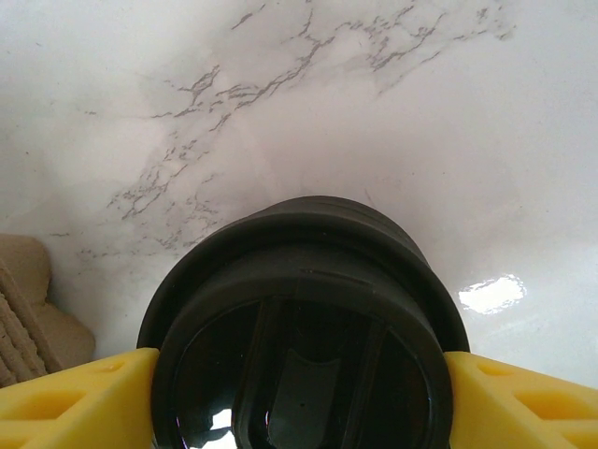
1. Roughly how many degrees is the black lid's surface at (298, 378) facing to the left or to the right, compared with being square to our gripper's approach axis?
3 degrees left
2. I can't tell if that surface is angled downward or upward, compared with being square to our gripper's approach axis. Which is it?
up
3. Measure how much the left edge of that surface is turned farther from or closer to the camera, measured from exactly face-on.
4 degrees farther
